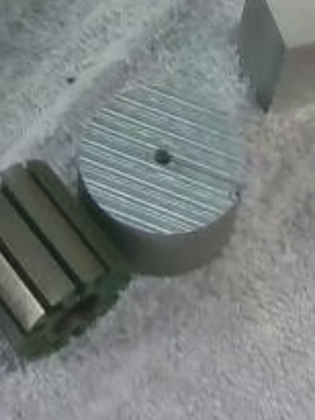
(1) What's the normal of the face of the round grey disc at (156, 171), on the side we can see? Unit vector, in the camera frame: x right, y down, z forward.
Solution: (0.11, -0.46, -0.88)
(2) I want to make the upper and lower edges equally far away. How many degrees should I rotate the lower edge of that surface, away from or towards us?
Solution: Turn it away from us by 29 deg.
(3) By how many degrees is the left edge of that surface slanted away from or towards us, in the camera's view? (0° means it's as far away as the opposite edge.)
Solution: Towards by 7 deg.
